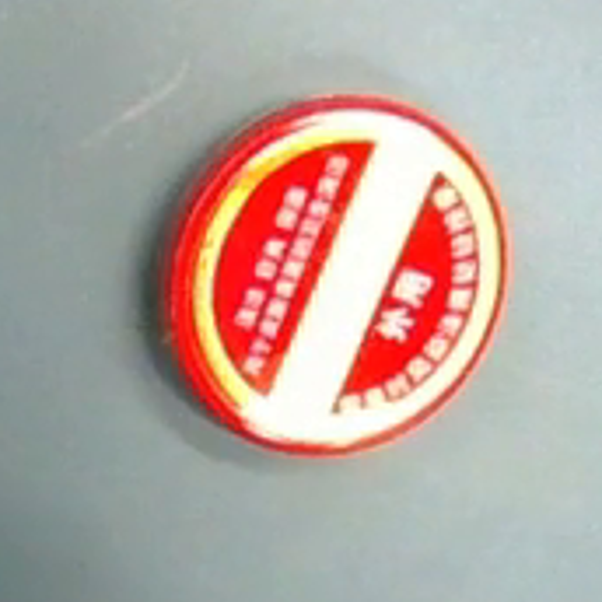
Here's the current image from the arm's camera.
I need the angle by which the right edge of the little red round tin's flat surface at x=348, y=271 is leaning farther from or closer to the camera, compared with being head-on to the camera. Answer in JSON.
{"direction": "farther", "degrees": 11}
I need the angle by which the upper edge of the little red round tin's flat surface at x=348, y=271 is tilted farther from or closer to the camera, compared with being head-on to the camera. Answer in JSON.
{"direction": "closer", "degrees": 4}
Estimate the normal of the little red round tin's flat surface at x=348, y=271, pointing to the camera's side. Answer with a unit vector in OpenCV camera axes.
(0.17, 0.08, -0.98)
